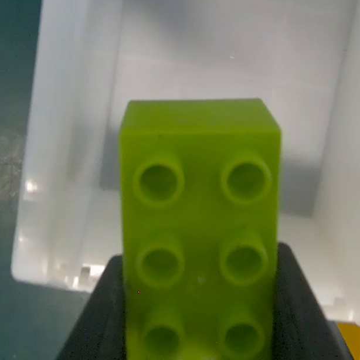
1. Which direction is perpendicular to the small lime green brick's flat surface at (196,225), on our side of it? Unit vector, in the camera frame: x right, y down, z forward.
[-0.02, 0.40, -0.92]
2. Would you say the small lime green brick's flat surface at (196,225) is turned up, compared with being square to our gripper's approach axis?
yes
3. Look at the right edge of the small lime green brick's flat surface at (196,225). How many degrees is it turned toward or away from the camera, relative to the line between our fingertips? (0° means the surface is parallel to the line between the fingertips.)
toward by 1 degree
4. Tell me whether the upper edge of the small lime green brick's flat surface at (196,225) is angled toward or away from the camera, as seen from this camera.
toward
